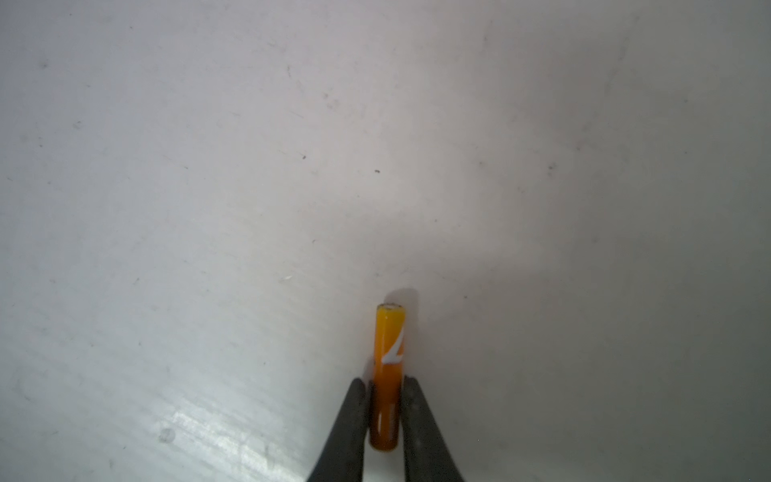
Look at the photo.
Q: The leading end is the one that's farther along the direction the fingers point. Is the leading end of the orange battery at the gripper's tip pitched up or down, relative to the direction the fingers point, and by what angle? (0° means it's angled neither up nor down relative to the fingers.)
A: up by 59°
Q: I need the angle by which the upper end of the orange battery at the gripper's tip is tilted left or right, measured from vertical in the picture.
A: right by 4°
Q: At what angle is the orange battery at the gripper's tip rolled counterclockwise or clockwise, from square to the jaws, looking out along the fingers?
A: clockwise by 5°
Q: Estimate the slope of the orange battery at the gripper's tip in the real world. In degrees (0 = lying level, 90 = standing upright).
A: 1°
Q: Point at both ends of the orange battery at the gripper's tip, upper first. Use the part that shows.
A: (x=392, y=303) and (x=382, y=450)
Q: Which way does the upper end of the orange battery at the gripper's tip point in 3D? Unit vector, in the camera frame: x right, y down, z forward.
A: (0.07, -1.00, 0.06)
